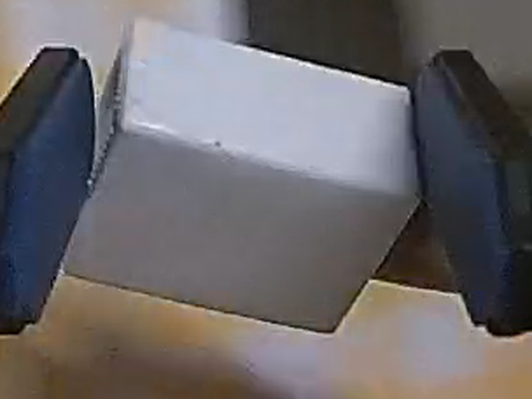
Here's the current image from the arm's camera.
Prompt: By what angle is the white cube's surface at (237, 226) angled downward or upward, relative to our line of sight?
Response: 42 degrees down.

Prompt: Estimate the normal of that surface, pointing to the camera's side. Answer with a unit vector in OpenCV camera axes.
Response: x=-0.06, y=0.65, z=-0.75

